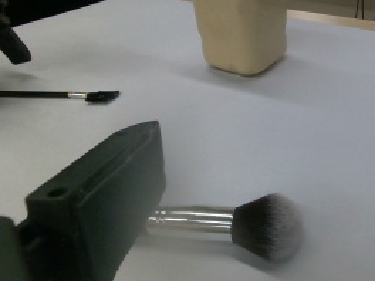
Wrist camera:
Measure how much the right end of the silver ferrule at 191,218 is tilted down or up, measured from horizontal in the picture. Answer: 2° down
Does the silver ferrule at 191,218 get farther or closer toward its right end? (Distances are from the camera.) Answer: Closer
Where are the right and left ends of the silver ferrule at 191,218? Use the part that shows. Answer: 232,220 and 148,217
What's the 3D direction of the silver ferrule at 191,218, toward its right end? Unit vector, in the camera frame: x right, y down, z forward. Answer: x=0.89, y=0.00, z=-0.46
